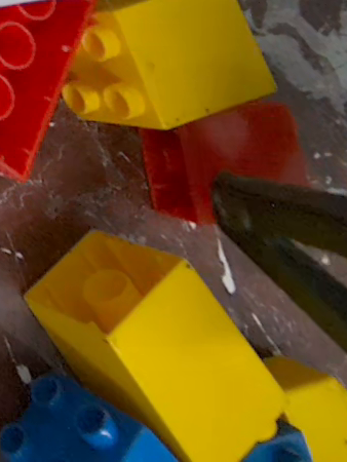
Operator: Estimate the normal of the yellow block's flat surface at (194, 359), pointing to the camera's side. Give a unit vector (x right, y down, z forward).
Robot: (0.68, 0.11, -0.72)
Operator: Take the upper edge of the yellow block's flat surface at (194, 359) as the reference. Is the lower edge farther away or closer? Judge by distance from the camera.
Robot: farther away
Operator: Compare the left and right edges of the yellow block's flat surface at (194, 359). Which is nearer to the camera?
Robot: left
